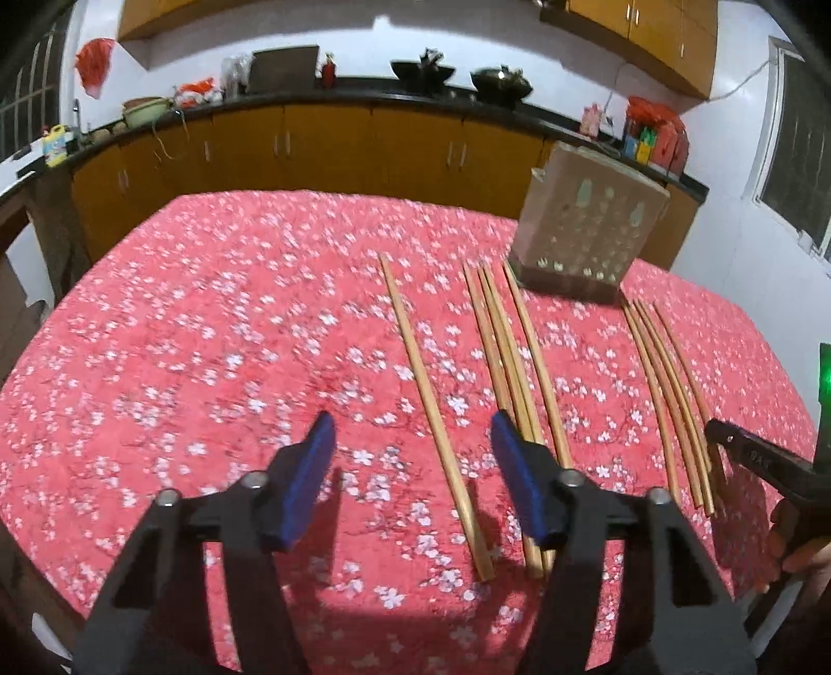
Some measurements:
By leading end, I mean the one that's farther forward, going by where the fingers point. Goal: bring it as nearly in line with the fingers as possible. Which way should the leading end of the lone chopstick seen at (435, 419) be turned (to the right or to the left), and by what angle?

turn it 15 degrees to the right

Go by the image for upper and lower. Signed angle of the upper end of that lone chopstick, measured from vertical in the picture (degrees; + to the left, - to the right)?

18

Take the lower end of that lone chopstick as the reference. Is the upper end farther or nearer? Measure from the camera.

farther

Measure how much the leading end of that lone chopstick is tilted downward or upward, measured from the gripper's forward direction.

30 degrees upward

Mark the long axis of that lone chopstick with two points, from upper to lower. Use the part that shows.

(382, 254) and (488, 581)

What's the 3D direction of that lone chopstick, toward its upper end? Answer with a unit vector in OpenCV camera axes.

x=-0.24, y=-0.69, z=0.68

